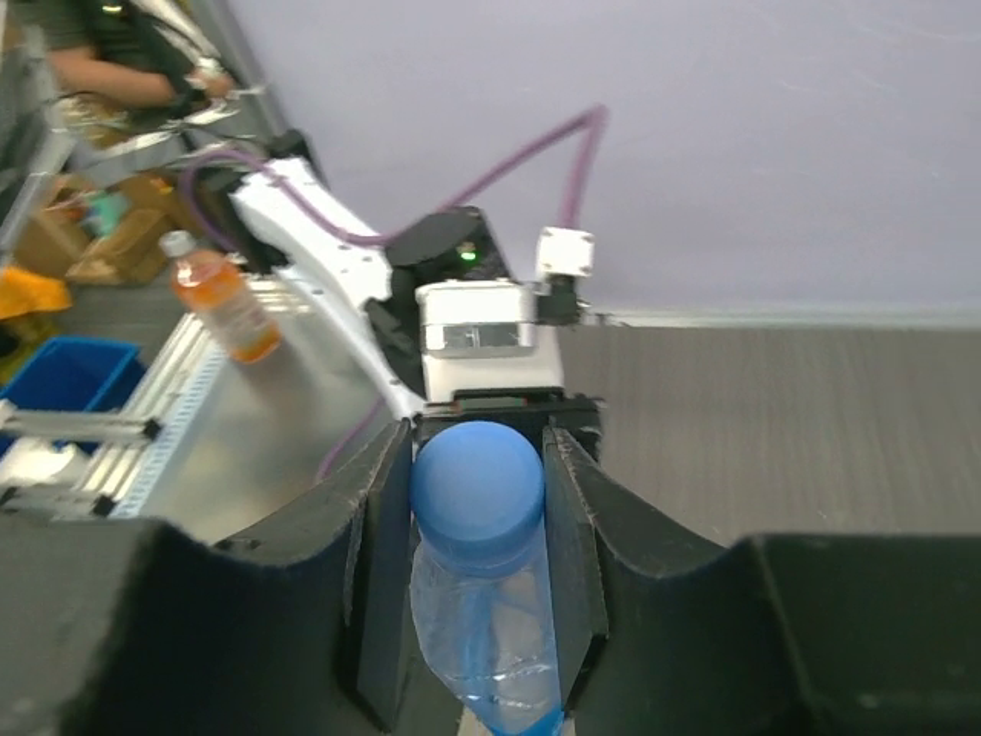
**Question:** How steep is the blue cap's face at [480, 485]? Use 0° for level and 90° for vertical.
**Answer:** 13°.

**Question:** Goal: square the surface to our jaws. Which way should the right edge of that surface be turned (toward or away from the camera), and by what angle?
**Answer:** 0°.

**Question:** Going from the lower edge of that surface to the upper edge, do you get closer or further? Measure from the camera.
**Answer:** Further.

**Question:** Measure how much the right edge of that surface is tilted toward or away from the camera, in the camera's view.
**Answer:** 1° toward.

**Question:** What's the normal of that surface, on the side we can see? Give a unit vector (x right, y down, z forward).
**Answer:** x=0.00, y=-0.54, z=-0.84

